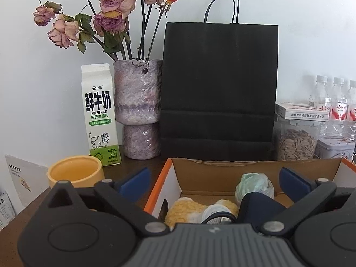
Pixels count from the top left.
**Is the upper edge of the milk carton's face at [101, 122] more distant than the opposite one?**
no

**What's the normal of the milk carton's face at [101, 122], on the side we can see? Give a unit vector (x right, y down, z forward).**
[0.45, 0.25, -0.86]

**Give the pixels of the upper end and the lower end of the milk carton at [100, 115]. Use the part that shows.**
[98, 63] and [107, 166]

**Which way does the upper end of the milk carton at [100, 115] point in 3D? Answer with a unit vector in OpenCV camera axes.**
[-0.04, -0.96, -0.27]

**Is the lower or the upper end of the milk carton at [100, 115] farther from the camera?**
lower

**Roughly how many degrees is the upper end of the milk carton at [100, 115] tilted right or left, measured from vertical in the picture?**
left by 5 degrees

